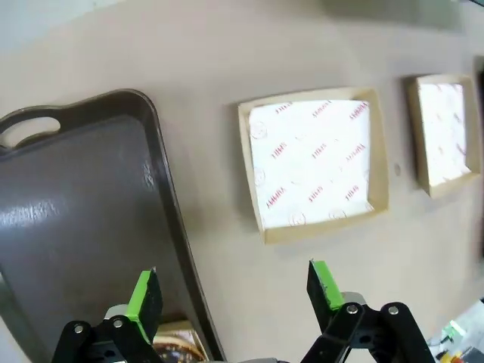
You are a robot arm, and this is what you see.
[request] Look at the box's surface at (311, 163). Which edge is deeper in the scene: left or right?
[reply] Right.
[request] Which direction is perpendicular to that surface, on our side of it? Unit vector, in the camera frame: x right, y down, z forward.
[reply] x=0.16, y=0.15, z=-0.98
